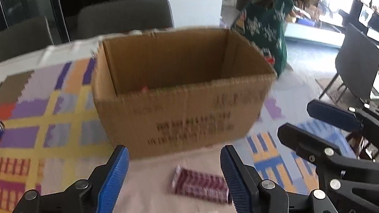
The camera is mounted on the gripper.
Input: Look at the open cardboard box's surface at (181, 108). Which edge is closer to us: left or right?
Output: left
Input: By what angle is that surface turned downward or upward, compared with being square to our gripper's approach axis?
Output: 32° down
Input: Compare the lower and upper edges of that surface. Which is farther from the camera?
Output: lower
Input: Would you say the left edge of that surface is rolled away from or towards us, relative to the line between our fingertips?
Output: towards
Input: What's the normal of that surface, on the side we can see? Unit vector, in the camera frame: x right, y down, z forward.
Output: (0.27, 0.74, -0.62)
